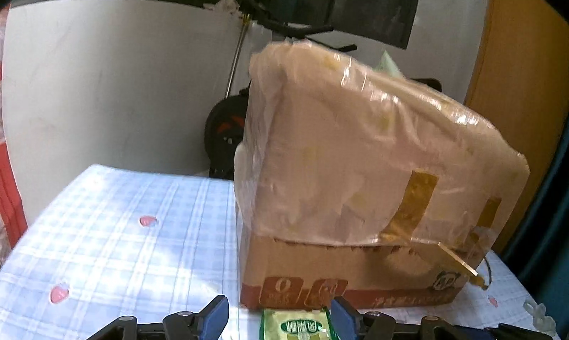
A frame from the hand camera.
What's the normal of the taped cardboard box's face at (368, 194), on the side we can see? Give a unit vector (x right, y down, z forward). (0.13, 0.41, -0.90)
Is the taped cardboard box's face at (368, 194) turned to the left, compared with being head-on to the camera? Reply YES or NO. NO
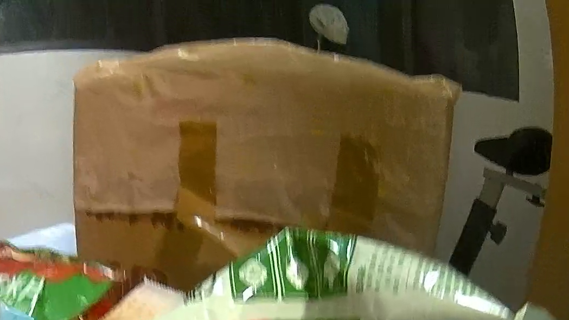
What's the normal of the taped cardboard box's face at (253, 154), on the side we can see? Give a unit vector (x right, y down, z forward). (-0.22, 0.01, -0.98)
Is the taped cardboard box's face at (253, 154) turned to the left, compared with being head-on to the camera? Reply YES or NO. YES
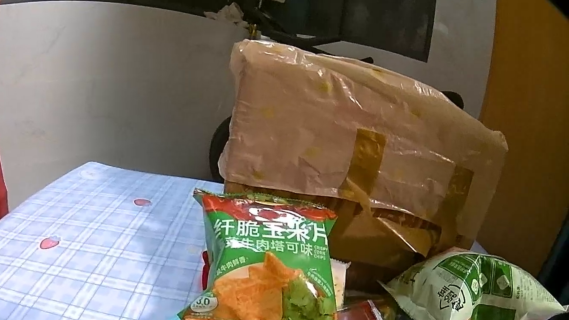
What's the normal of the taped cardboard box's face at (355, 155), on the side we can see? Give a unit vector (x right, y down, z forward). (0.07, 0.25, -0.97)
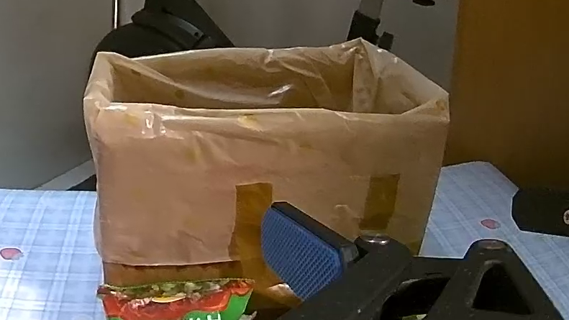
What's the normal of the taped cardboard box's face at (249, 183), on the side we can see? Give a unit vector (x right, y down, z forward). (0.22, 0.44, -0.87)
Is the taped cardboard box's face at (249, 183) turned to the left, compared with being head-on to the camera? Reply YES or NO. NO
